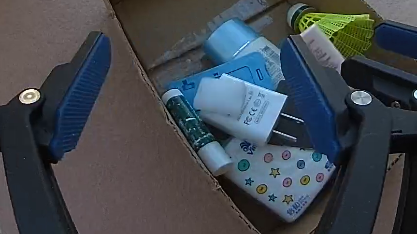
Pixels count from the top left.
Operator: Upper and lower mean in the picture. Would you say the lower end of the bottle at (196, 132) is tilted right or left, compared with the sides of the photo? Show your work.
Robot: Ends: lower (225, 172); upper (168, 90)
Result: right
